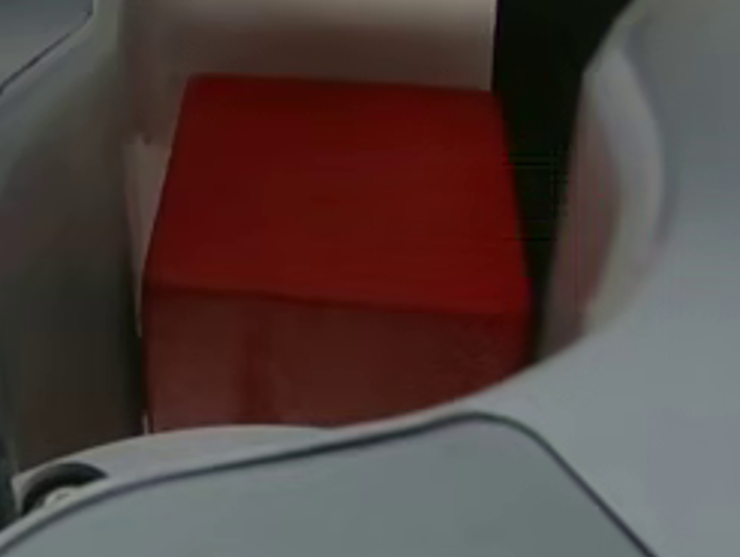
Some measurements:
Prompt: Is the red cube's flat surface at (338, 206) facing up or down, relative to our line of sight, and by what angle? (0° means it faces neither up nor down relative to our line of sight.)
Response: up by 48°

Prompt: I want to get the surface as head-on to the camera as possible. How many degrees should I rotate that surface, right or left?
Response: turn it left by 4°

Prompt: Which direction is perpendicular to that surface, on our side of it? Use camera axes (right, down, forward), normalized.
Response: (0.07, -0.70, -0.71)

